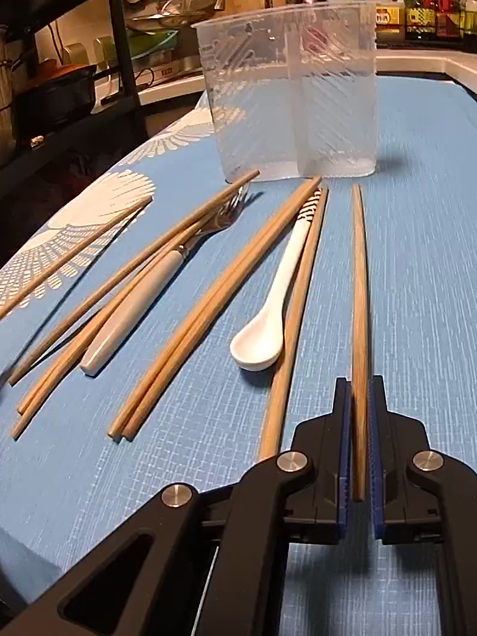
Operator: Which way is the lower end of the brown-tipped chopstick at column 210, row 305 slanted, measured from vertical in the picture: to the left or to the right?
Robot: To the left
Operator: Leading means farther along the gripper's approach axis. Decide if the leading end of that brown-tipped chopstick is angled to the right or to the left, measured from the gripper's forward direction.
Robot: To the right
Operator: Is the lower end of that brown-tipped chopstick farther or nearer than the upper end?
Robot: Nearer
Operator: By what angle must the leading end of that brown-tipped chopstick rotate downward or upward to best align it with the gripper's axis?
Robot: Turn it 28 degrees downward
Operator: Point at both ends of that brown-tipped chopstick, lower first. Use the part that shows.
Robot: column 116, row 441 and column 317, row 177
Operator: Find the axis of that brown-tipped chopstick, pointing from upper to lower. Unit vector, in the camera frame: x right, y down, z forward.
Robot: (-0.47, 0.68, -0.56)
